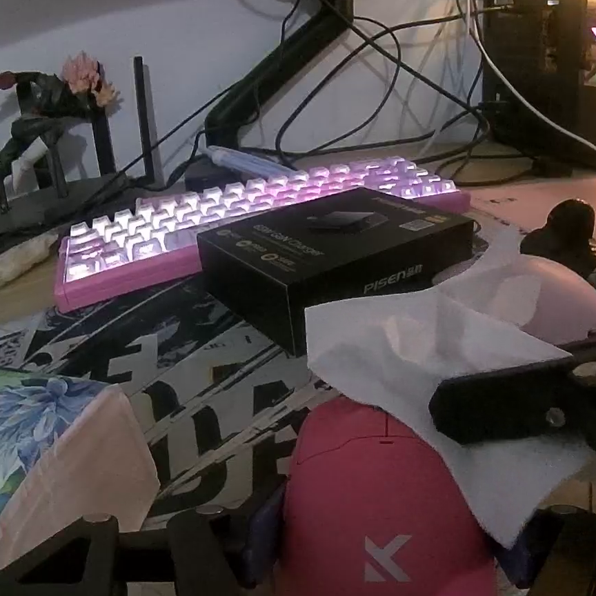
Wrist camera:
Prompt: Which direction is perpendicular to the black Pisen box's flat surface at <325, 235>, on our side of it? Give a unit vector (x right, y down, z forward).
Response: (-0.10, -0.88, -0.46)

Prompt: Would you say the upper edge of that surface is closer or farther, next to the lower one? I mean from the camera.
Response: Farther.

